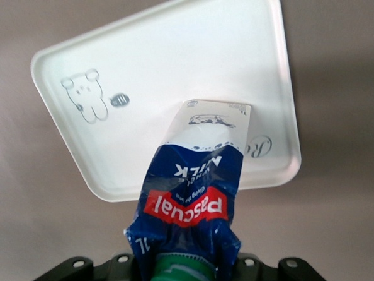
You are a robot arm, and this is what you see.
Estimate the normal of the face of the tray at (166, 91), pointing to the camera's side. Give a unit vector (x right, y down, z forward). [-0.30, 0.38, -0.87]
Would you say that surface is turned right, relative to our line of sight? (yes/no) No.
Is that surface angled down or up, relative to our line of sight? Down.
